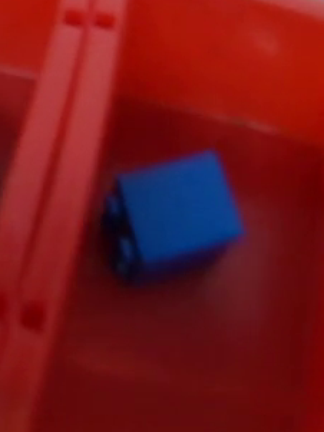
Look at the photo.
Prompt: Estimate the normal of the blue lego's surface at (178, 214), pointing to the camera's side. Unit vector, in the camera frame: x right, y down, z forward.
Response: [0.19, -0.30, -0.94]

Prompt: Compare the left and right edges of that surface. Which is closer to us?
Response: left

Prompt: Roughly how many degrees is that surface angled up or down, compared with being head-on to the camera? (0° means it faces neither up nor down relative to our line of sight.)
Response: up by 18 deg

